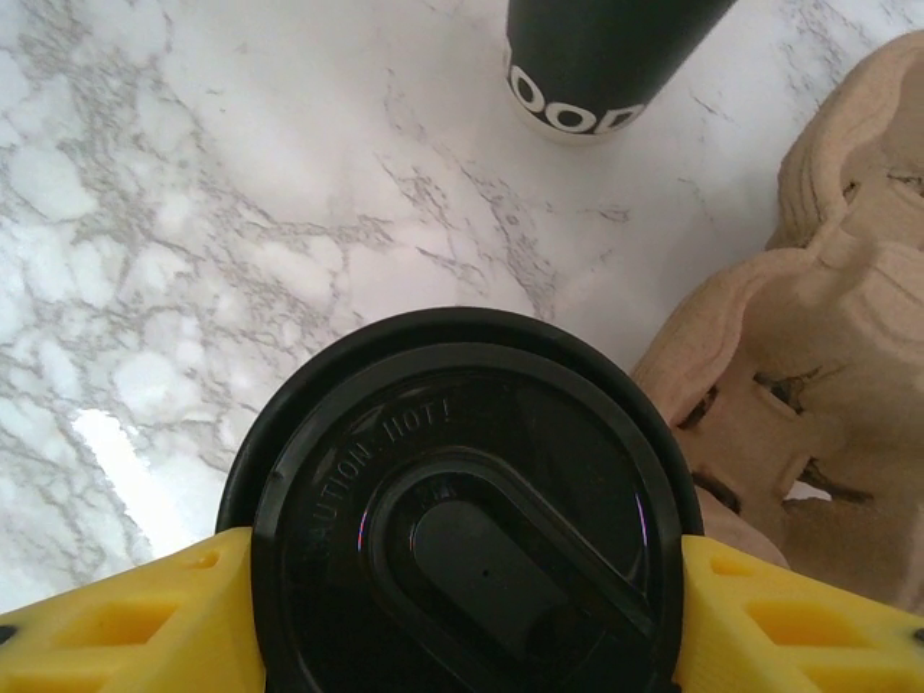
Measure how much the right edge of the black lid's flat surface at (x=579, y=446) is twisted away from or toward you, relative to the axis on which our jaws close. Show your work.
Normal (right, down, forward): x=0.05, y=-0.26, z=-0.96
Line between the fingertips: x=1.00, y=0.00, z=-0.01
Result: 3° away
